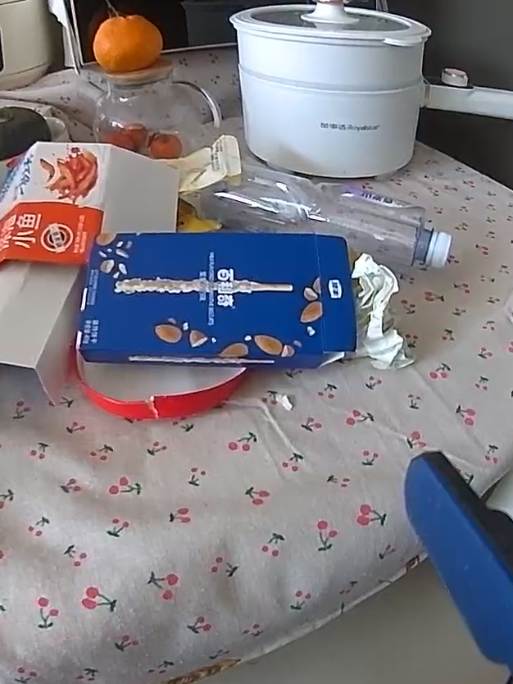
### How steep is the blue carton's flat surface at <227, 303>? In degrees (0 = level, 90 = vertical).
26 degrees

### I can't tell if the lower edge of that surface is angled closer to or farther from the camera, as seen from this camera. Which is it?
closer to the camera

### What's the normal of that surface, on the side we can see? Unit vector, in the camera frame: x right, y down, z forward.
x=0.09, y=-0.36, z=-0.93

